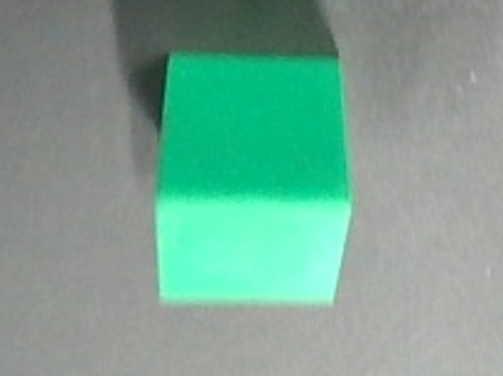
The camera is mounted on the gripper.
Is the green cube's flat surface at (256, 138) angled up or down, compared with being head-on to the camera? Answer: Up.
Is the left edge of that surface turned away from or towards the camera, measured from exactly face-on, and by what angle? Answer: 2 deg towards.
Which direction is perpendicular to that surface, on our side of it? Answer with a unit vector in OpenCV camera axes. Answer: (0.03, -0.53, -0.85)
